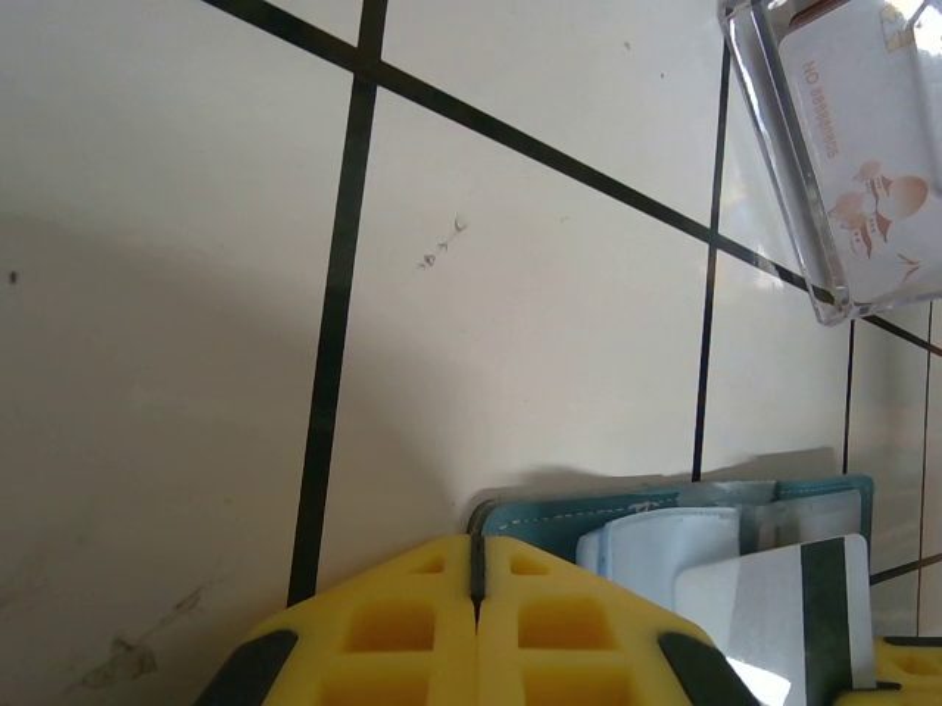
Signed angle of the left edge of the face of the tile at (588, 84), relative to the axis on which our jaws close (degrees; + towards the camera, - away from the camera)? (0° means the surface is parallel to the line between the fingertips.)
39
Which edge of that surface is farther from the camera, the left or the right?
Right
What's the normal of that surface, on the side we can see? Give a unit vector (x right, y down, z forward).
[0.63, 0.00, -0.78]
